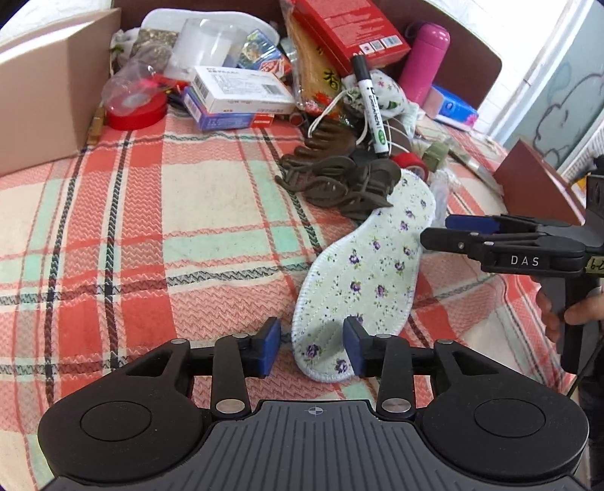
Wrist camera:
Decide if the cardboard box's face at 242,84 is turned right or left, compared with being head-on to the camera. right
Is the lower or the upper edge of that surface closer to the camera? lower
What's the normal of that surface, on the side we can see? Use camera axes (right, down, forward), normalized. x=0.52, y=-0.46, z=-0.72
